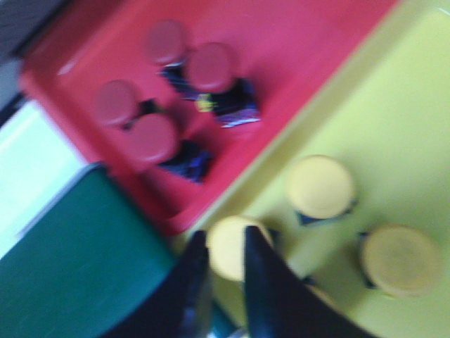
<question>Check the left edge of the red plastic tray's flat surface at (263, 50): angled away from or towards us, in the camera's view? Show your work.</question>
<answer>Normal (right, down, forward): (-0.25, -0.27, -0.93)
Result: away</answer>
